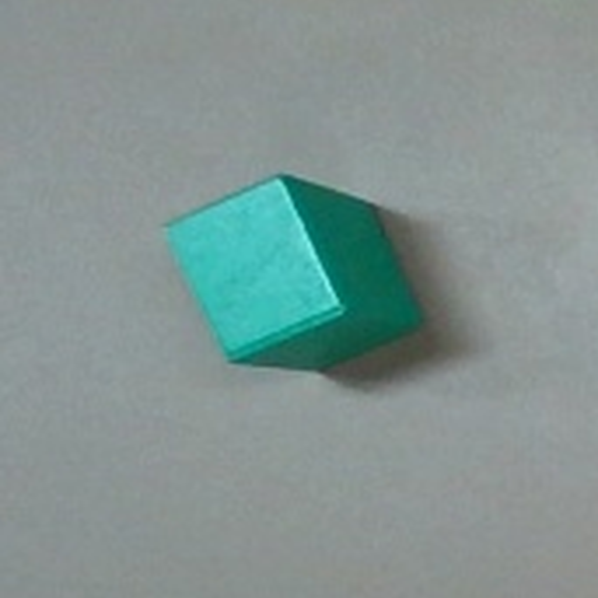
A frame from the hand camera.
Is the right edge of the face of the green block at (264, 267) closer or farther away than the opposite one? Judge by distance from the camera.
Closer
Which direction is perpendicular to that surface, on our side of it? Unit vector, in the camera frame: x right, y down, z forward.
x=-0.57, y=-0.07, z=-0.82
